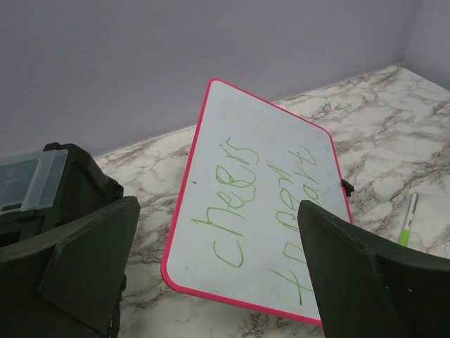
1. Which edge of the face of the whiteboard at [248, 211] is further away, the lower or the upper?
the upper edge
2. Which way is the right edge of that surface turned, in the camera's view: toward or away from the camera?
away
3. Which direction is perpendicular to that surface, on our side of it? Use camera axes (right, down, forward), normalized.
[0.42, -0.59, -0.69]
